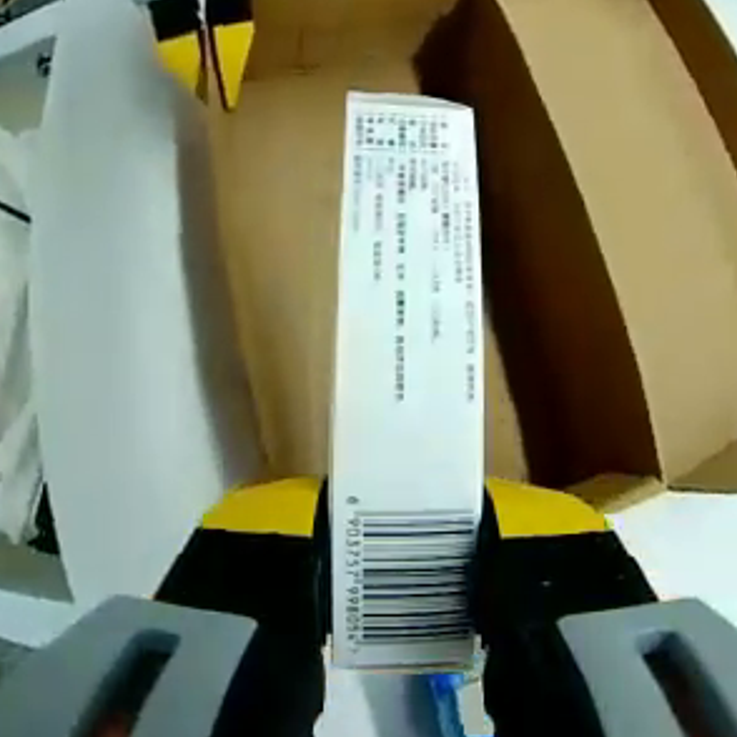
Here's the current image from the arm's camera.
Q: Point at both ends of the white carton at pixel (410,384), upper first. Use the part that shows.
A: (411,93) and (404,670)
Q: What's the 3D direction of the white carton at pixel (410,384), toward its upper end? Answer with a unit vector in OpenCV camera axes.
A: x=0.02, y=-1.00, z=0.06
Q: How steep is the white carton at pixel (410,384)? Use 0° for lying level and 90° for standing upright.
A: 3°
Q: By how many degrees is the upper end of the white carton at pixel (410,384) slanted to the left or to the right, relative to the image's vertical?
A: to the right by 1°
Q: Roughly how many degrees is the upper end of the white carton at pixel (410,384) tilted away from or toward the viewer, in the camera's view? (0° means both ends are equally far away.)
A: away from the viewer by 3°
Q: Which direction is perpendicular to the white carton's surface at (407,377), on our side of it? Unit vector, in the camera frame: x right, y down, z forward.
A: x=0.04, y=-0.06, z=-1.00
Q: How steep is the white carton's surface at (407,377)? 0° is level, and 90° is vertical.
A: 5°
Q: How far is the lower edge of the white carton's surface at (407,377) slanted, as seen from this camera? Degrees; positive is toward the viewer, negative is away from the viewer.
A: 3
